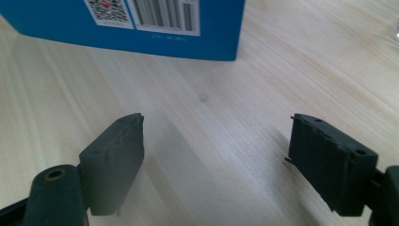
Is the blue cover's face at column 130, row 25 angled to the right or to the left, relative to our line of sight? left
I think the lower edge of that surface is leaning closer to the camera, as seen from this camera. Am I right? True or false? false
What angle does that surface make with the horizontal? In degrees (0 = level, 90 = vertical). 89 degrees
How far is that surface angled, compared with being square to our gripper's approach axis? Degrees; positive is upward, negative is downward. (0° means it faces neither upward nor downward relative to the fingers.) -44
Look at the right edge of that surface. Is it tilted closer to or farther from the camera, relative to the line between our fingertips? closer
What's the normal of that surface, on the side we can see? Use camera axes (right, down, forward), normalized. (-0.21, 0.86, -0.47)
